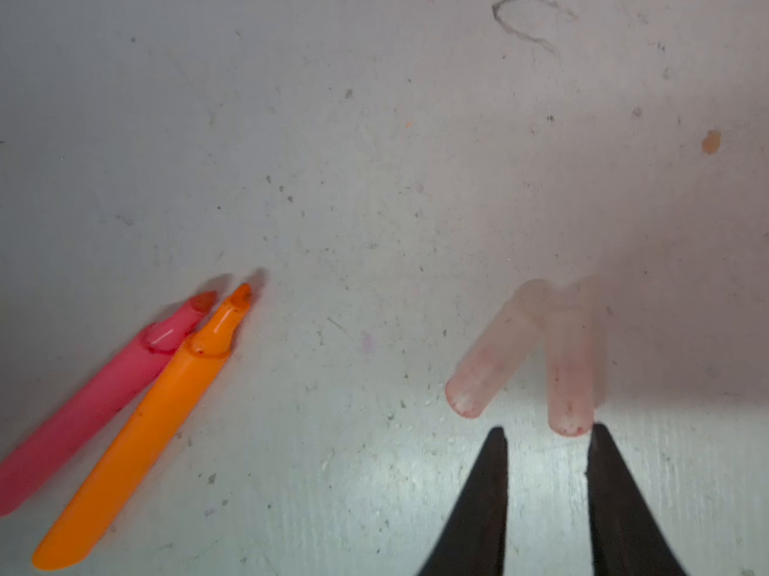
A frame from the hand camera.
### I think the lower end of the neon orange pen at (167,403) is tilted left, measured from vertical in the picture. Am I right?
Yes.

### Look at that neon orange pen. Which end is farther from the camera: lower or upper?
Lower.

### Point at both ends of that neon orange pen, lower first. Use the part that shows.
(50,571) and (249,286)

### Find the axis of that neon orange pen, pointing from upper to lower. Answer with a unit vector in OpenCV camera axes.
x=-0.54, y=0.75, z=0.38

